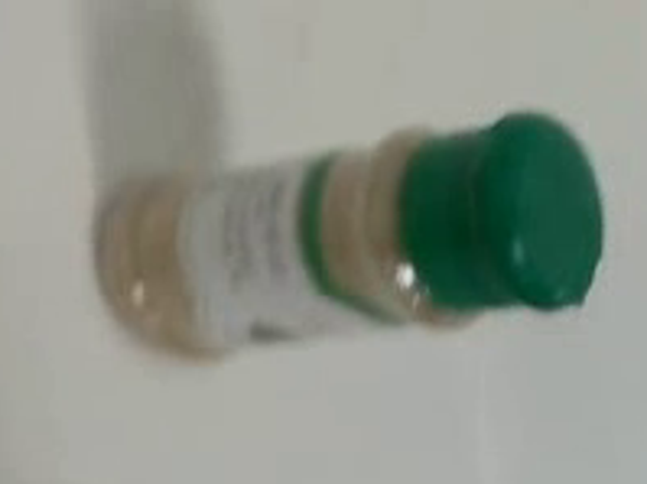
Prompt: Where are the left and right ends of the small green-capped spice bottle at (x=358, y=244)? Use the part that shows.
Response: (x=103, y=286) and (x=601, y=203)

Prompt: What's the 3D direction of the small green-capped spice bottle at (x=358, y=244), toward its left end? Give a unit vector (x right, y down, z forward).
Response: (-0.76, 0.16, 0.63)

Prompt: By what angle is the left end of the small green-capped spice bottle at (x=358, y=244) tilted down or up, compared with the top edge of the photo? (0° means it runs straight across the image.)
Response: 9° down.

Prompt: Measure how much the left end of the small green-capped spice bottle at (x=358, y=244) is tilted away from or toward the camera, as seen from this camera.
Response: 39° away from the camera.

